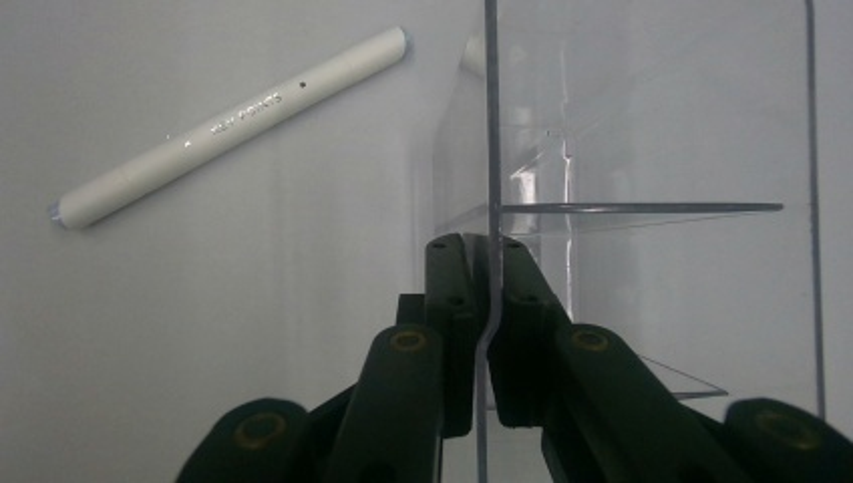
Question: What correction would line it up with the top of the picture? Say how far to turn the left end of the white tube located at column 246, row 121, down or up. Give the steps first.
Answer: Ends: left column 56, row 222; right column 407, row 37
Result: turn it up by 28 degrees

